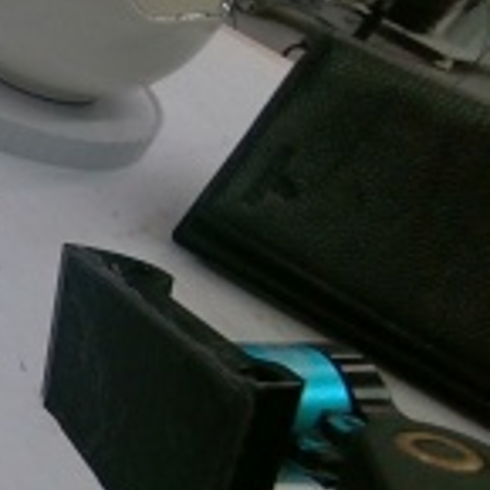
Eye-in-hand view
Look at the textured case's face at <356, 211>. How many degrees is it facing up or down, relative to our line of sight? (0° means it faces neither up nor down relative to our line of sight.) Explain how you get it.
Normal (right, down, forward): (0.01, 0.10, -0.99)
Result: 4° down.
